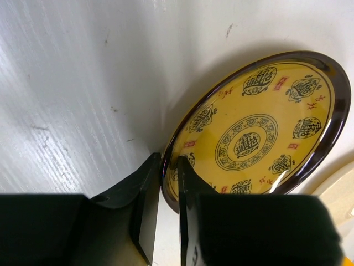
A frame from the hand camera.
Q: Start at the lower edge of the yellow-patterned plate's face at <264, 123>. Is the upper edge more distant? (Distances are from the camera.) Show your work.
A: Normal (right, down, forward): [0.26, 0.57, -0.78]
Result: no
